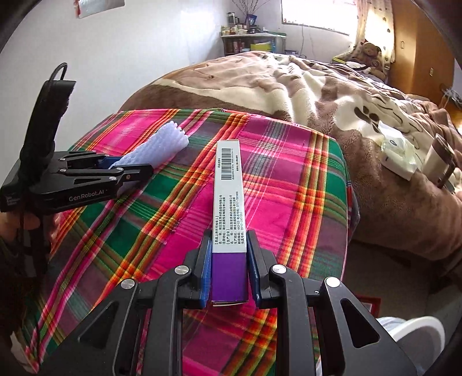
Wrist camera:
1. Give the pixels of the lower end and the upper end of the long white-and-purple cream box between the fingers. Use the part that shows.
x=231, y=304 and x=226, y=140
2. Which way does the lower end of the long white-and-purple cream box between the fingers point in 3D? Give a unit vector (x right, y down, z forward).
(0.03, 0.83, -0.55)
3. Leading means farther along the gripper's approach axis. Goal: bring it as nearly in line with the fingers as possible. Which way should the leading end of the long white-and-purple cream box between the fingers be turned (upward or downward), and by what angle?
Turn it down by 43 degrees.
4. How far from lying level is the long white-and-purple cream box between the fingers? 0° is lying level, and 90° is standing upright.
6 degrees.
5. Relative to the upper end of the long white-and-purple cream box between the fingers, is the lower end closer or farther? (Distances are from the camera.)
Closer.
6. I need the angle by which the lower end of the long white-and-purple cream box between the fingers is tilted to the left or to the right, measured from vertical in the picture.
Right by 2 degrees.
